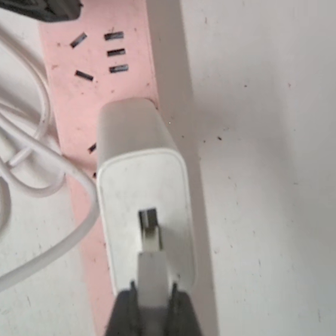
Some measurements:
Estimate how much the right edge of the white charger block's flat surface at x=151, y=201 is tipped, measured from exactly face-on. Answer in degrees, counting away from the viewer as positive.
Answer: 8
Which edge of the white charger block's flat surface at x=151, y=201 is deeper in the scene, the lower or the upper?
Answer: Lower
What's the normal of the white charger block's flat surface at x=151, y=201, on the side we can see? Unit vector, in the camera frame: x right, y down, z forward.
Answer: (0.17, 0.38, -0.91)
